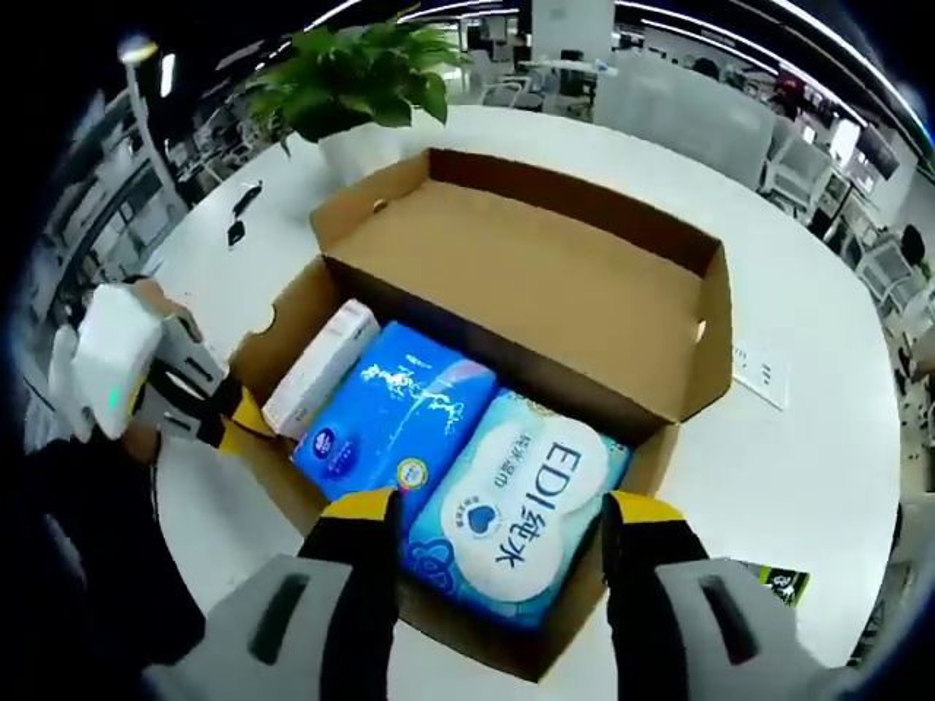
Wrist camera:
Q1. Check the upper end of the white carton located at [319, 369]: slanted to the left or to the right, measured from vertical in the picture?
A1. to the right

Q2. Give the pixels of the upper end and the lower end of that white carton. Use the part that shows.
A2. [368, 308] and [275, 432]

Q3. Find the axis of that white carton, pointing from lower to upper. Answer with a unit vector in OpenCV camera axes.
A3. [0.53, -0.76, 0.37]

